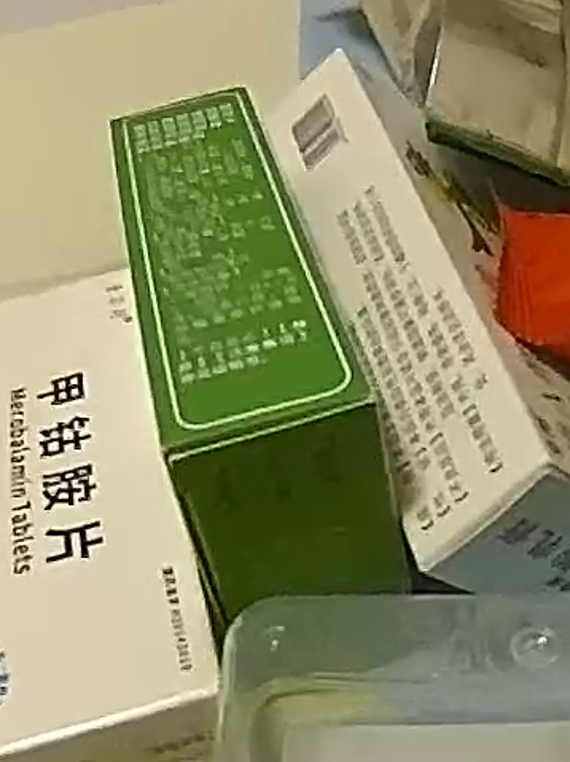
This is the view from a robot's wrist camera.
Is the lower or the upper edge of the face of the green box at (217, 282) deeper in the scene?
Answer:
Upper.
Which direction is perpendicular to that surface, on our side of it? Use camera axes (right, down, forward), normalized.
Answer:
x=-0.16, y=-0.78, z=-0.61
